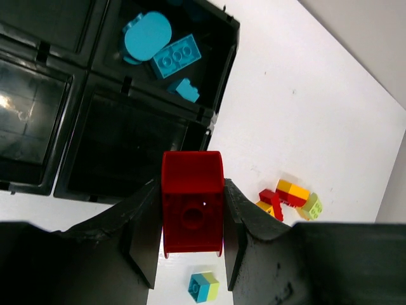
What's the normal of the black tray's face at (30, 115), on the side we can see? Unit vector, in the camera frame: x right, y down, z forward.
[0.50, 0.17, -0.85]

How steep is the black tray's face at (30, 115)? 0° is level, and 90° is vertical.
1°.

